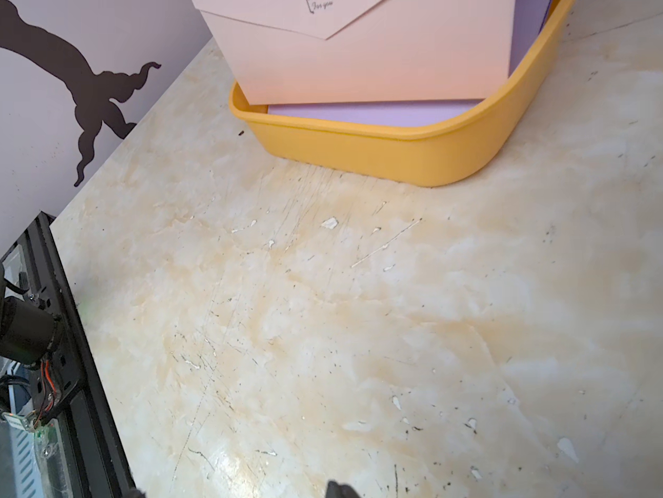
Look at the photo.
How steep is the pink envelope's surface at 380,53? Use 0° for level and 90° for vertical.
88 deg.
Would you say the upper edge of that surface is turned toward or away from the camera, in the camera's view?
Toward.
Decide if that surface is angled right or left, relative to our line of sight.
Left.
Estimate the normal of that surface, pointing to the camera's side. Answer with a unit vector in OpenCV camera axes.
x=-0.41, y=0.80, z=-0.45
